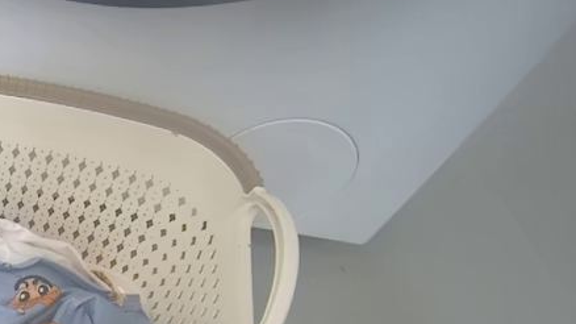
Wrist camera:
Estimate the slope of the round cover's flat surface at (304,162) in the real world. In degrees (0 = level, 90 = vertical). 90 degrees
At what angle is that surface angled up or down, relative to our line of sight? down by 48 degrees
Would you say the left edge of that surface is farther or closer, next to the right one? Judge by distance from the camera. closer
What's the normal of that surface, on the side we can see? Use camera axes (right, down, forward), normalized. x=0.15, y=0.73, z=-0.67
